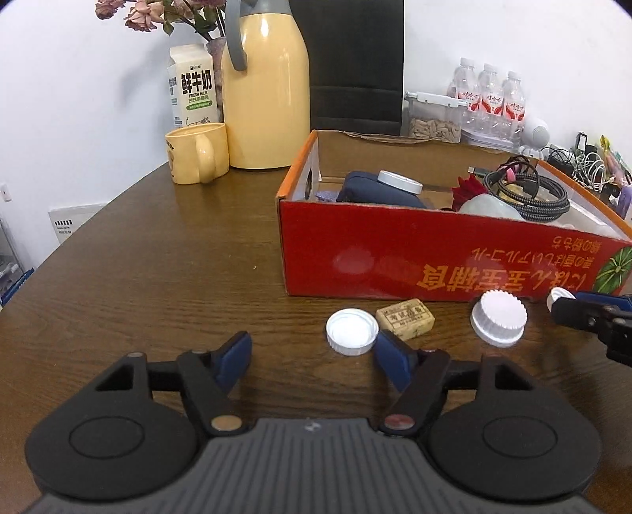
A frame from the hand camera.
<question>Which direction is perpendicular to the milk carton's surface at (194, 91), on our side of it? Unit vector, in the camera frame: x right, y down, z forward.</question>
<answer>[0.61, 0.42, -0.67]</answer>
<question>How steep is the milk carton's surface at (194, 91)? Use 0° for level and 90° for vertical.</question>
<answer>88°</answer>
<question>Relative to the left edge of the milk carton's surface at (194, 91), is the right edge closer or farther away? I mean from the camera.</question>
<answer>Farther away</answer>
